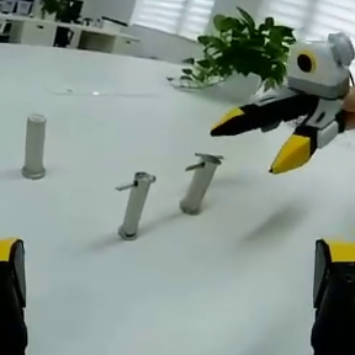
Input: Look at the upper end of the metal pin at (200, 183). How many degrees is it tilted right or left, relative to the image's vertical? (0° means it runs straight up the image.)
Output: 23 degrees right
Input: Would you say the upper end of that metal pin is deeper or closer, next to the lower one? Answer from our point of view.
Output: Closer
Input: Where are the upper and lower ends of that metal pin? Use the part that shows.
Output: (212, 153) and (186, 213)
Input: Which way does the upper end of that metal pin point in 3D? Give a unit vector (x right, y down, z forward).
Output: x=0.31, y=-0.82, z=-0.49
